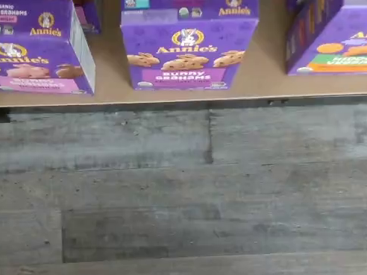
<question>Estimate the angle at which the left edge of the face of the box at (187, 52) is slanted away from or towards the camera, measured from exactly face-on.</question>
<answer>4 deg towards</answer>
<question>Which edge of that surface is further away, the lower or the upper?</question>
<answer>Lower</answer>
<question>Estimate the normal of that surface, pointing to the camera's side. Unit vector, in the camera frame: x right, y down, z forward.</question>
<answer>(0.02, 0.97, -0.24)</answer>
